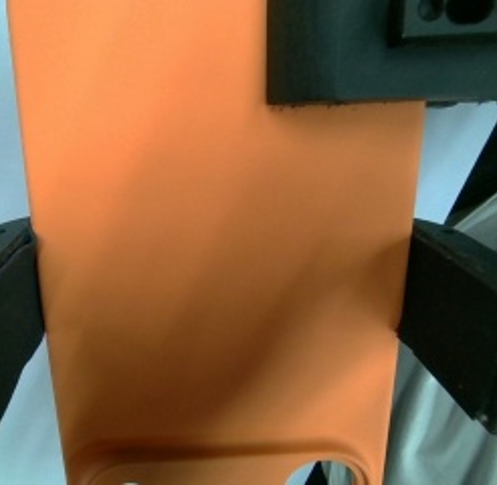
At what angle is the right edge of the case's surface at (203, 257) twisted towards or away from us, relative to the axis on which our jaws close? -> 1 degree away
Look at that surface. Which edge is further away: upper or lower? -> lower
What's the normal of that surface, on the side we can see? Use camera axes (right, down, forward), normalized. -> (0.14, 0.26, -0.96)
